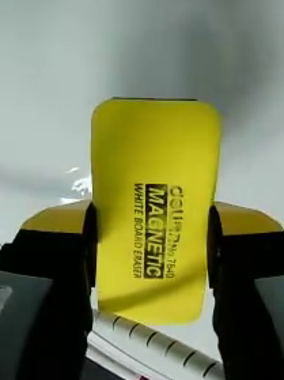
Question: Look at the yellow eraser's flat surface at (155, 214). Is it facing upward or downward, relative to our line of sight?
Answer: Down.

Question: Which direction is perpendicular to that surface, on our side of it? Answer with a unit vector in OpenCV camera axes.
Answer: [-0.02, 0.34, -0.94]

